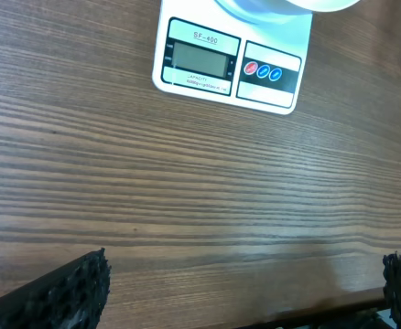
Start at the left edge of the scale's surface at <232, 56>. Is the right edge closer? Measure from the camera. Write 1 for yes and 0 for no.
0
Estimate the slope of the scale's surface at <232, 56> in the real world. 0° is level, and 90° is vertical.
7°
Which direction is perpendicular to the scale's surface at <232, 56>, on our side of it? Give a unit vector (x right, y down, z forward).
x=0.29, y=0.26, z=-0.92
